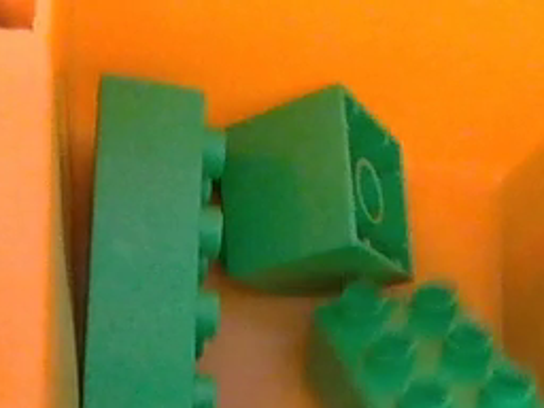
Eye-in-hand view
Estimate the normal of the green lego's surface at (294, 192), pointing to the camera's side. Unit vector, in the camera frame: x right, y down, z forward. (-0.49, -0.21, -0.85)
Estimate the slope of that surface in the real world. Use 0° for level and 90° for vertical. 42 degrees.
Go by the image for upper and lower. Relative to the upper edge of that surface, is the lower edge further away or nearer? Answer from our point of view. Nearer.
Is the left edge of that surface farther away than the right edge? Yes.
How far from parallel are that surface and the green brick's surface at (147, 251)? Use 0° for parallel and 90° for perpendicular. 45 degrees.
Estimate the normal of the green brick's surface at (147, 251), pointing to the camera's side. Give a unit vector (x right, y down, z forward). (0.26, -0.38, -0.89)
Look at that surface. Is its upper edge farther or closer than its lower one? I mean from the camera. Farther.
